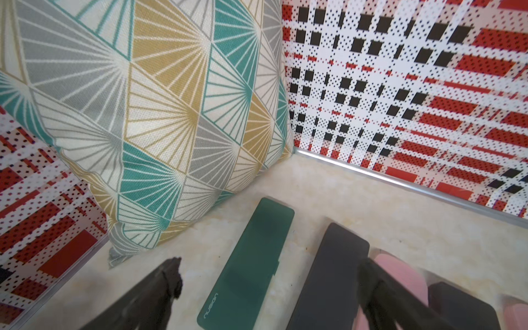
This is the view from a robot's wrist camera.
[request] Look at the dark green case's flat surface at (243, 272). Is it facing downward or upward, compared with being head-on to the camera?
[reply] up
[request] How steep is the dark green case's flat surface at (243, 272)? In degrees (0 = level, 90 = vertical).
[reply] 2°
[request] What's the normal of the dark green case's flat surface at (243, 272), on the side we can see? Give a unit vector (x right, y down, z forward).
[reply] [0.07, -0.69, -0.72]
